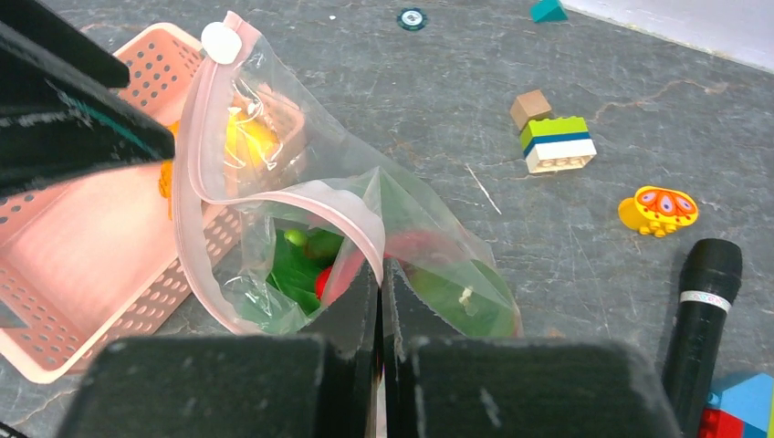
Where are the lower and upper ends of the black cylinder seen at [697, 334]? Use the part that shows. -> [674, 432] and [719, 239]
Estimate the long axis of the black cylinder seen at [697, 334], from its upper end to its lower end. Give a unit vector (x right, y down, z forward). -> [-0.42, 0.87, -0.26]
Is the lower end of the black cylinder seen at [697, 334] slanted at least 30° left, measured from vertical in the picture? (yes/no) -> No.
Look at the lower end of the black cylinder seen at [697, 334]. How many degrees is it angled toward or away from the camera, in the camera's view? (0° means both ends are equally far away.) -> 16° toward the camera.
